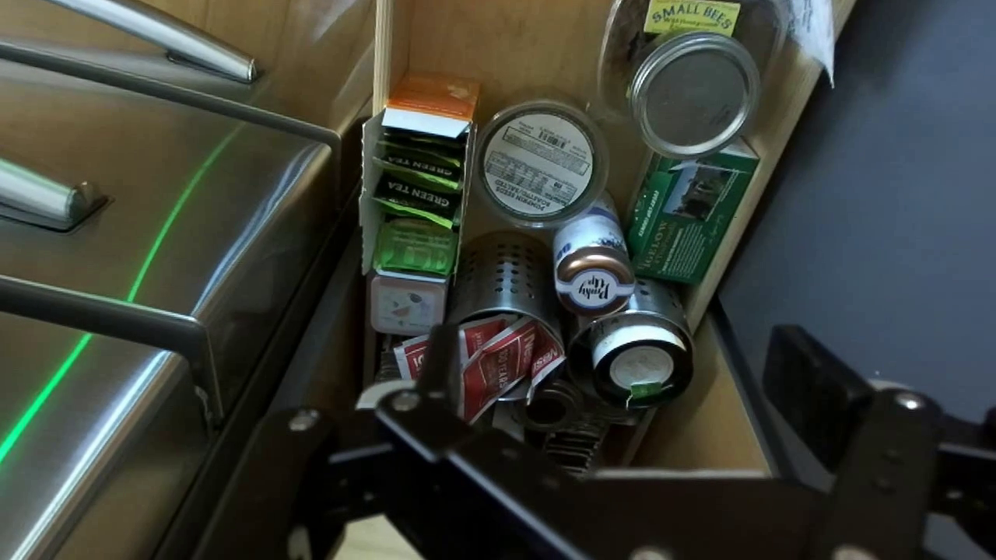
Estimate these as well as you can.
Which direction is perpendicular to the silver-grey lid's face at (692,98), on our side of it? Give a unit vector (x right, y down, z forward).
[-0.04, 0.62, -0.79]
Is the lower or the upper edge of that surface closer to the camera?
upper
